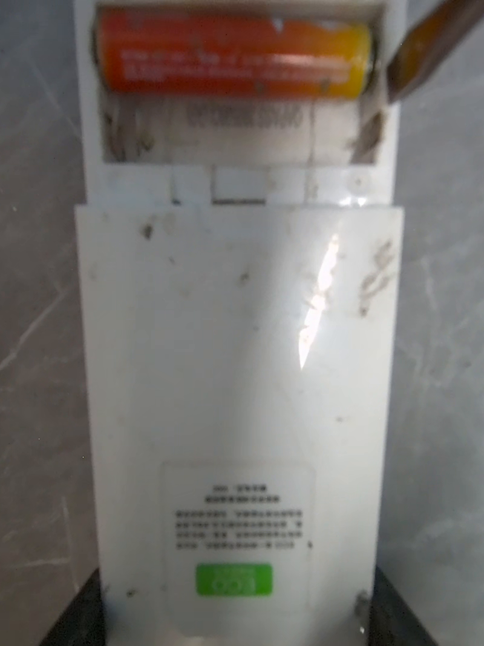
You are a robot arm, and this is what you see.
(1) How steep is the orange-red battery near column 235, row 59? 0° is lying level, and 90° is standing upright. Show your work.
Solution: Ends: right column 373, row 63; left column 95, row 55
Axis, left to right (right, down, forward): [1.00, 0.02, 0.03]
Up: [-0.33, 0.14, -0.93]
Result: 21 degrees
